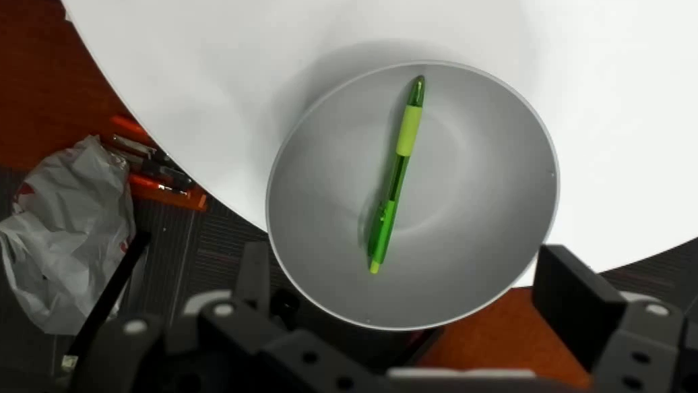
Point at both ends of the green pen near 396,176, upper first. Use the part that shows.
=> 423,76 and 371,273
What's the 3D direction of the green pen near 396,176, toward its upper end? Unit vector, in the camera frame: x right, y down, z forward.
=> (0.20, -0.90, -0.40)
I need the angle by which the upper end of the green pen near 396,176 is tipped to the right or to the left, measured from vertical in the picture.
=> 15° right
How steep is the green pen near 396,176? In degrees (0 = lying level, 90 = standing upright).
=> 3°
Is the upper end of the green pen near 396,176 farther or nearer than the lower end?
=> nearer
